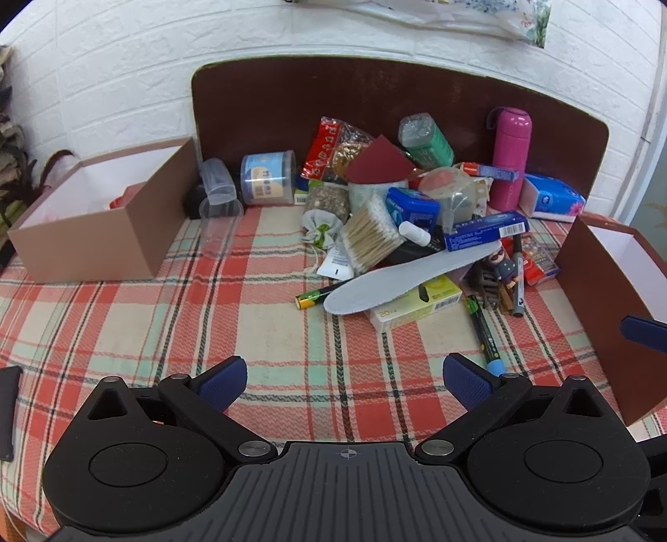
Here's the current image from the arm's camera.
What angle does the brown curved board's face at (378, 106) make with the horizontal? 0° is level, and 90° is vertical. 86°
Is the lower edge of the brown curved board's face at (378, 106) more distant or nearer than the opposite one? more distant
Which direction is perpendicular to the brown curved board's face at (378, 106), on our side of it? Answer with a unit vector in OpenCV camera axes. x=0.02, y=0.64, z=-0.77
